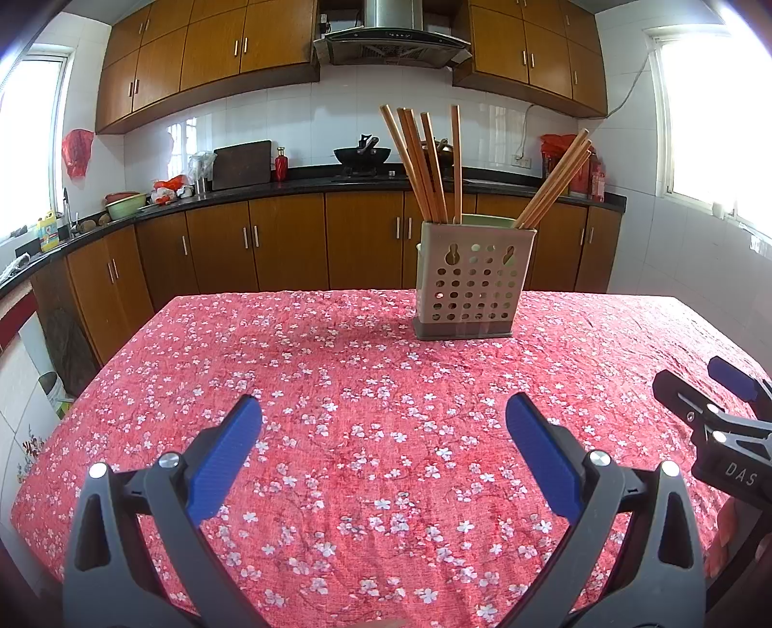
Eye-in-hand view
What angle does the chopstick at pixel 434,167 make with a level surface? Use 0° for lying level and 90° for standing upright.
63 degrees
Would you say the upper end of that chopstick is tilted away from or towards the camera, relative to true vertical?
towards the camera
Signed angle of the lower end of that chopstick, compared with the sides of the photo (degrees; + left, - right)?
-9
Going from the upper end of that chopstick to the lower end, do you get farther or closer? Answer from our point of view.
farther
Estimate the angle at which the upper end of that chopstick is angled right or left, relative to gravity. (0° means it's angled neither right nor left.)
11 degrees left
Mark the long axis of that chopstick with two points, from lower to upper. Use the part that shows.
443,223 and 424,112
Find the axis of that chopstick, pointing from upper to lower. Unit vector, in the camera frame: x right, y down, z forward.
[0.23, 0.62, 0.75]
